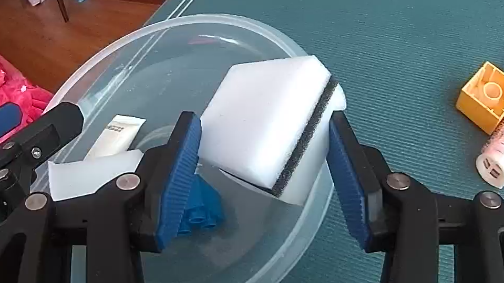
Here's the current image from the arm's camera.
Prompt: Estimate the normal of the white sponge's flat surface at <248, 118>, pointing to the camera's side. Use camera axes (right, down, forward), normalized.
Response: x=-0.58, y=-0.41, z=-0.71

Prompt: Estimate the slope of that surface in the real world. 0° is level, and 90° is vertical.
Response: 20 degrees

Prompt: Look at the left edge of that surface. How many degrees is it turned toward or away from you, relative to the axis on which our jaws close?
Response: 35 degrees away

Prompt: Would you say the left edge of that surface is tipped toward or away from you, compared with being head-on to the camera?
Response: Away

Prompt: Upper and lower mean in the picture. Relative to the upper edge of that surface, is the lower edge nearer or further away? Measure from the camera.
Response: Nearer

